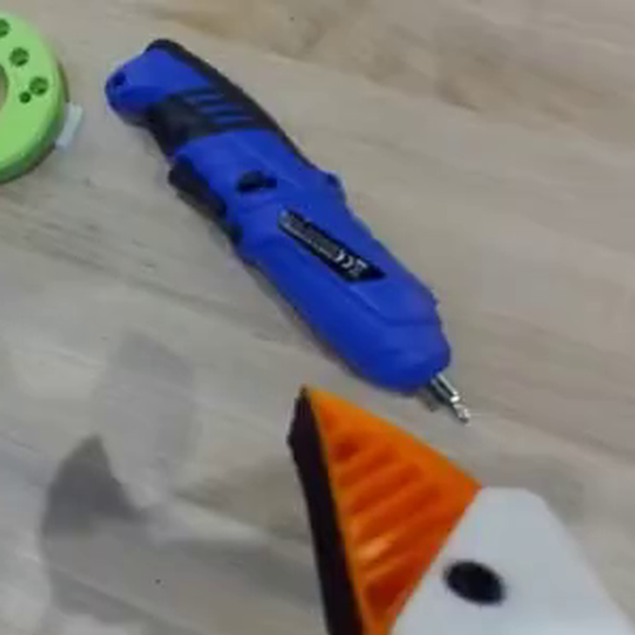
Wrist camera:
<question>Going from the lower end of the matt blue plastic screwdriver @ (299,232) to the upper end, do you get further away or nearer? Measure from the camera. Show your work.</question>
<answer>Ends: upper (137,47); lower (465,422)
Axis, lower to upper (right, down, forward): (-0.63, -0.77, 0.10)
Result: further away</answer>
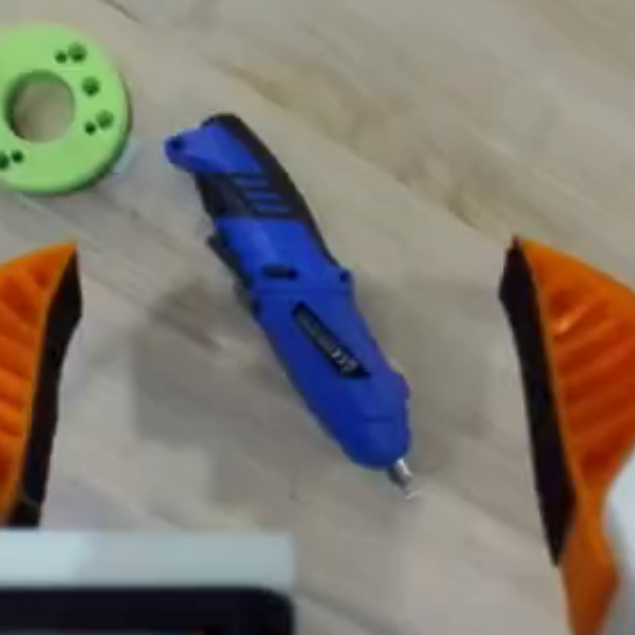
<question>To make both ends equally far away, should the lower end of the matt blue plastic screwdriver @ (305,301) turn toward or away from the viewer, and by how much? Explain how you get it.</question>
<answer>Ends: lower (405,493); upper (209,118)
Axis, upper to lower (right, down, forward): (0.46, 0.88, 0.06)
Result: turn it 2° toward the viewer</answer>
